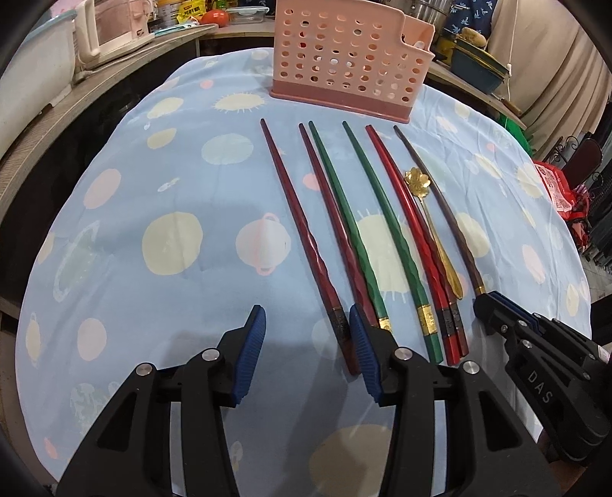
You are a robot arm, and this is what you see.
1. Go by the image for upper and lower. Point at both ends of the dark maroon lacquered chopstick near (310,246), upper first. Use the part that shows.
(261,119) and (357,374)
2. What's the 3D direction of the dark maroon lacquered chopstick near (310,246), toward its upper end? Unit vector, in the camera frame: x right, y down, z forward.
x=-0.31, y=-0.84, z=0.44
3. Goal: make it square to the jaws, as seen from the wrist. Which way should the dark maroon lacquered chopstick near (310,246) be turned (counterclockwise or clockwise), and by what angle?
turn it 24 degrees CW
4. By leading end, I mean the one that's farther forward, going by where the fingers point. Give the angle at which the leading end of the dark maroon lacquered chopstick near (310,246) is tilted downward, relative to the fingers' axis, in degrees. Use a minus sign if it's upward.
-47
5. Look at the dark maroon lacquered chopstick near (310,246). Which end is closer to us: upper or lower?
lower
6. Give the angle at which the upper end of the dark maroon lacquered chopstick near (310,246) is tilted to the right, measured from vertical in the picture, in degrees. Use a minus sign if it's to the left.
-21
